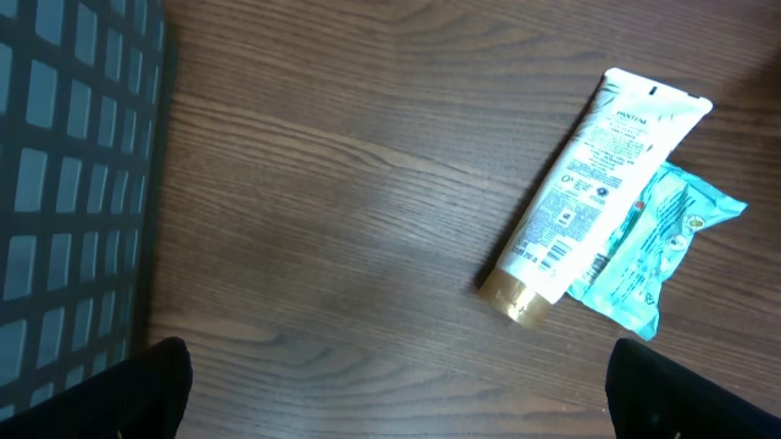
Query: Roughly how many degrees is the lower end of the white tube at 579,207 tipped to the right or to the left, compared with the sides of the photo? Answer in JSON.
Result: {"direction": "left", "degrees": 35}
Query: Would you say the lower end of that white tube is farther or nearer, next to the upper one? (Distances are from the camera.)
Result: nearer
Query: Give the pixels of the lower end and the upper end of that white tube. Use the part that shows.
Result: 506,313 and 665,82
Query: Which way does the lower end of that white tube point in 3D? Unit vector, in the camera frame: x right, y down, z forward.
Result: [-0.60, 0.79, -0.11]
